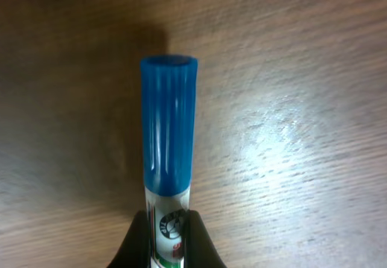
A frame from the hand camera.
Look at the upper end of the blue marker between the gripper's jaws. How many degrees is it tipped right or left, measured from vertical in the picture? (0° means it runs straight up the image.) 1° right
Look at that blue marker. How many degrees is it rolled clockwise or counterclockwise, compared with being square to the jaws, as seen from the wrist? 1° clockwise
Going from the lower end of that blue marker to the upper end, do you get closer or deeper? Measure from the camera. closer
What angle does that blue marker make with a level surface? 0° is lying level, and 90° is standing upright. 6°
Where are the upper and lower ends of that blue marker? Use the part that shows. [169, 55] and [164, 267]
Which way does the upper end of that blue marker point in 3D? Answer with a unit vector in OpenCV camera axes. [0.06, -0.93, -0.36]
